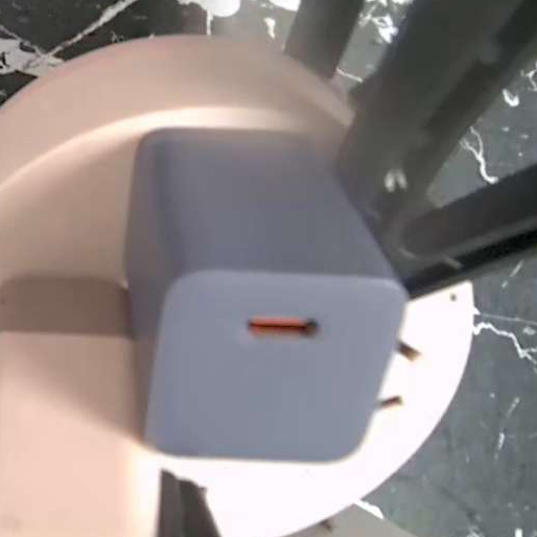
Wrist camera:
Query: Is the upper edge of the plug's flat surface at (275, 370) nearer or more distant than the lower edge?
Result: Nearer.
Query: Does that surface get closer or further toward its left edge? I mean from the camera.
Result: Closer.
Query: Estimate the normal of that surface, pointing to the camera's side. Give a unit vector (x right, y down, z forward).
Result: [0.30, 0.48, -0.83]
